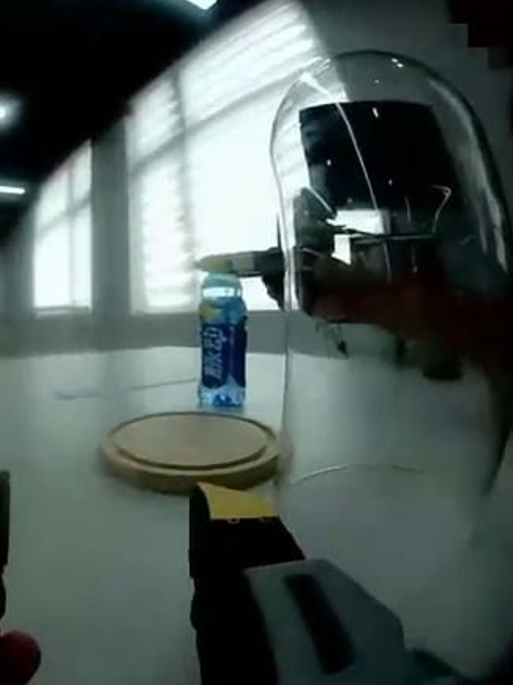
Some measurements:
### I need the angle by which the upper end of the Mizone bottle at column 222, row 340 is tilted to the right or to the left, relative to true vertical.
0 degrees

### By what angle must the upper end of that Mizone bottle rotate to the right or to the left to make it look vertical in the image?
0 degrees

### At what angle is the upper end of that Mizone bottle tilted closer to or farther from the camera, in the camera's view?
4 degrees closer

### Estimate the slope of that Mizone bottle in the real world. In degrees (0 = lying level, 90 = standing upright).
89 degrees

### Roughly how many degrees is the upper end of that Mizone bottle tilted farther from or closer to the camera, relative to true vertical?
1 degree closer

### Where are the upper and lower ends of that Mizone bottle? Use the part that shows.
column 220, row 273 and column 221, row 408

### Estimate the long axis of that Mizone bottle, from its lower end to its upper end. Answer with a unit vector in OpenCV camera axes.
(0.00, -1.00, -0.07)

